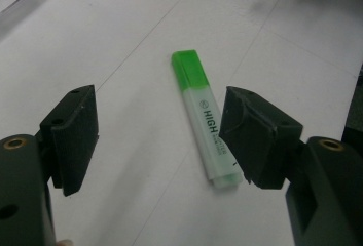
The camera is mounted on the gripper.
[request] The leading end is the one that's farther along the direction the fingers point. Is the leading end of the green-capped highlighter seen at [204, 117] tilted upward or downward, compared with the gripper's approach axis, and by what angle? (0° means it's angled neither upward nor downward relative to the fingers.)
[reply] upward by 51 degrees
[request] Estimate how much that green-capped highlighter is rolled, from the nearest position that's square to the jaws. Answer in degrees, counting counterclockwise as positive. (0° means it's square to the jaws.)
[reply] 14
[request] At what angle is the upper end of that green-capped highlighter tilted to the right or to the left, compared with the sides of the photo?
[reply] to the left by 18 degrees
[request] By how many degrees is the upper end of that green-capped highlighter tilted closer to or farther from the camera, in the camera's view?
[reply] farther from the camera by 20 degrees
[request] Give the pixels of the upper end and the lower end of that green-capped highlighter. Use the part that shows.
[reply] [182, 49] and [226, 186]
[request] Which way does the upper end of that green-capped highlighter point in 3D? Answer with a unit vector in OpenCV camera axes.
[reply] [-0.25, -0.92, 0.32]
